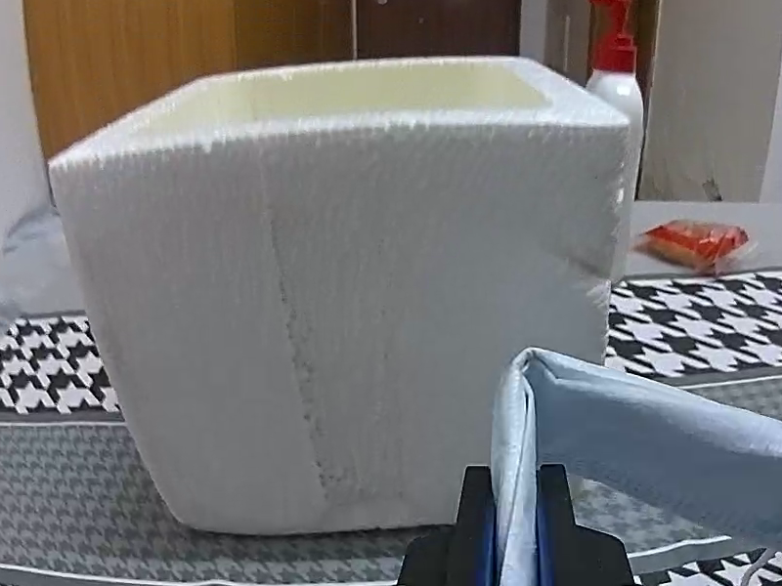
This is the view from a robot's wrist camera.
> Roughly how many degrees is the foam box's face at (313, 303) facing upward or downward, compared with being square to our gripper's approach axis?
Down by 17°.
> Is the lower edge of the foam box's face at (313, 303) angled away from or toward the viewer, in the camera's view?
Away.
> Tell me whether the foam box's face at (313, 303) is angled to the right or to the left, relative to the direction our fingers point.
Right.
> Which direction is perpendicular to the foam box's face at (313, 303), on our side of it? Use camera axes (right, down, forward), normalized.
x=0.01, y=0.48, z=-0.88
